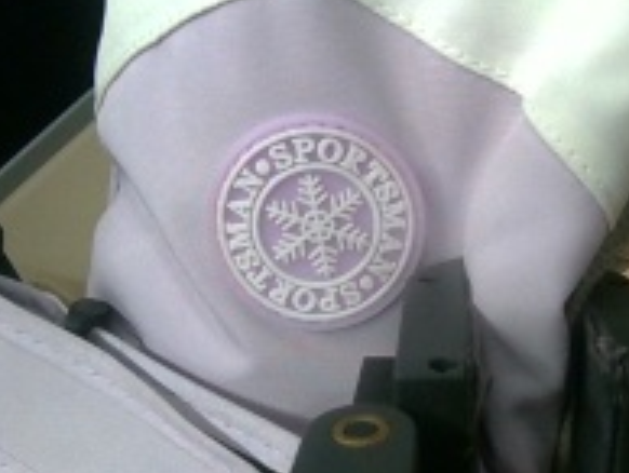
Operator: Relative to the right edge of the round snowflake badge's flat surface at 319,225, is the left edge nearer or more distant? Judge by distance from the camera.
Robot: More distant
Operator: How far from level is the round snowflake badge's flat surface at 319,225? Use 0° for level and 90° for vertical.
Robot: 53 degrees
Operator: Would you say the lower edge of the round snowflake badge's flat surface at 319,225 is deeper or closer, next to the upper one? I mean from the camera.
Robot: Deeper
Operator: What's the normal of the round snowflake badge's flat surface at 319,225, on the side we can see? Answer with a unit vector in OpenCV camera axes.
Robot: x=-0.16, y=0.17, z=-0.97
